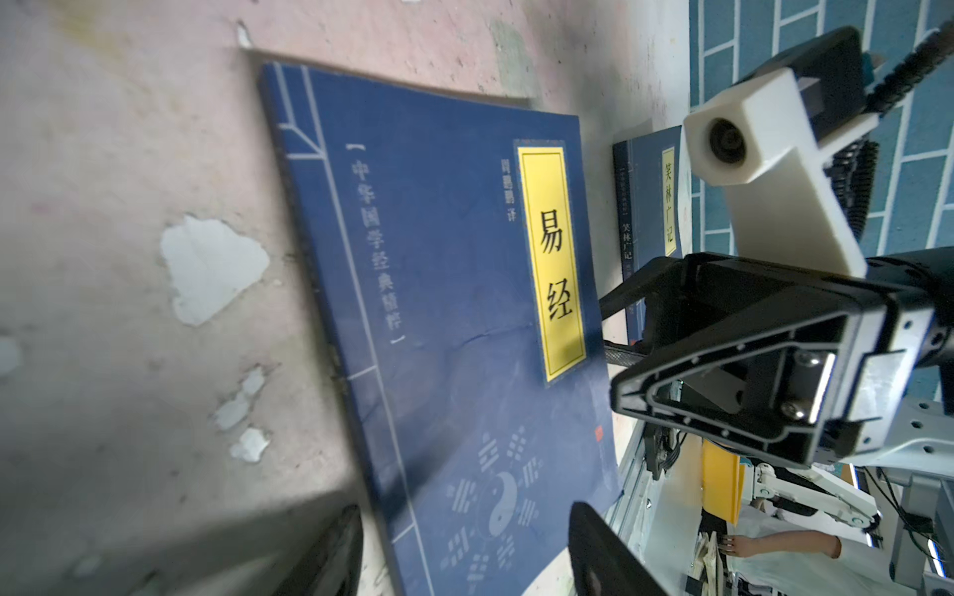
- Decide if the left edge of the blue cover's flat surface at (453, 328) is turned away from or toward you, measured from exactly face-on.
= Toward
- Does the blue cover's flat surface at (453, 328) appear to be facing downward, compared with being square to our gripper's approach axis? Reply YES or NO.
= NO
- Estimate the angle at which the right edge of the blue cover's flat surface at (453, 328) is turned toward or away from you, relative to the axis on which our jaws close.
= 40° away
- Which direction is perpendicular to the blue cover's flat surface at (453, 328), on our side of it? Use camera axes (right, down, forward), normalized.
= x=0.68, y=-0.01, z=-0.74
